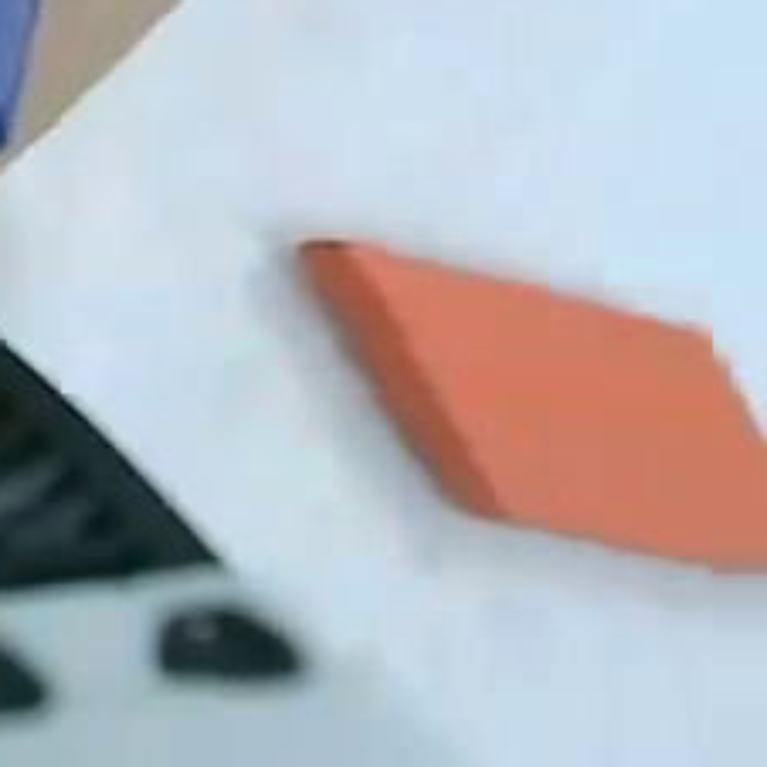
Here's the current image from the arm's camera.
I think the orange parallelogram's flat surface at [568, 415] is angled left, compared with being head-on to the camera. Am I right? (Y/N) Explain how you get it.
Normal (right, down, forward): (0.61, -0.06, -0.79)
Result: N
